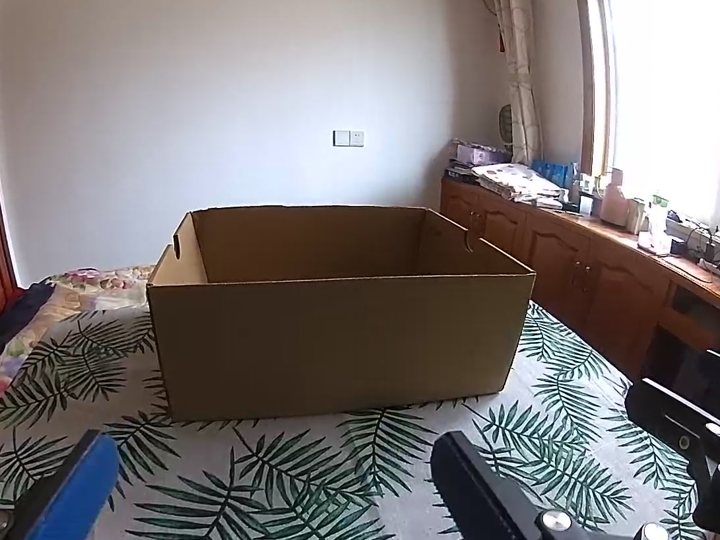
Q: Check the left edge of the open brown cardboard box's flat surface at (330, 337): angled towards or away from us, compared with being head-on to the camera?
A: towards
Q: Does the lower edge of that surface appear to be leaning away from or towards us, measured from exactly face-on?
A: away
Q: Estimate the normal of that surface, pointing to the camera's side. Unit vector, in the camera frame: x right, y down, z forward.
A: (0.27, 0.40, -0.88)
